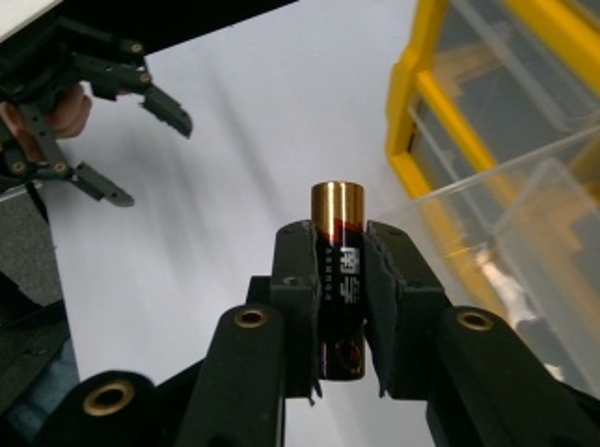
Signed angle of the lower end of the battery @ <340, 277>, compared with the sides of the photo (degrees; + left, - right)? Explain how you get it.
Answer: Ends: lower <342, 379>; upper <338, 181>
Result: -1
